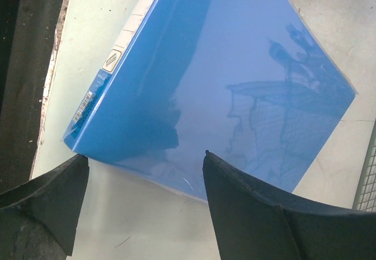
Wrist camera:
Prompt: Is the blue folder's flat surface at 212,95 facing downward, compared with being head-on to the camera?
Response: yes

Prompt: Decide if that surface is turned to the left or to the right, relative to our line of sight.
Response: to the right

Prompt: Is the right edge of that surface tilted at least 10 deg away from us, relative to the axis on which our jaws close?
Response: yes

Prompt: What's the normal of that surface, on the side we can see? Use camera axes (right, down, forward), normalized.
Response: [0.53, 0.27, -0.80]

